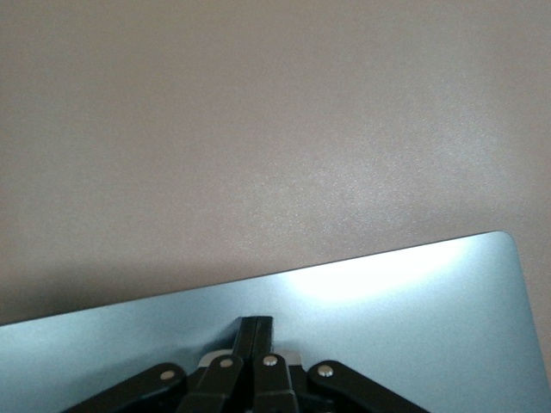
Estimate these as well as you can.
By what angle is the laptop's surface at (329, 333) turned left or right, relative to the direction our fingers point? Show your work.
Normal (right, down, forward): (0.12, -0.15, -0.98)
Fingers: (0.01, -0.08, 1.00)
Result: 8° right
